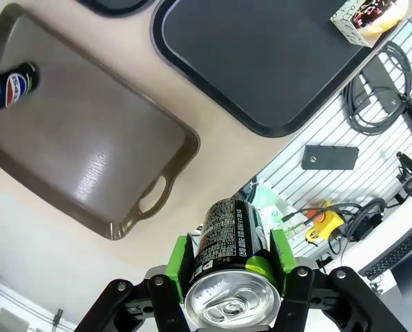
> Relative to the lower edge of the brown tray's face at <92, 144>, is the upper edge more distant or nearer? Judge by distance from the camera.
nearer
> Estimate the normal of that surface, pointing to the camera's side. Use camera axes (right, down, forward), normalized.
[0.02, 0.52, -0.85]
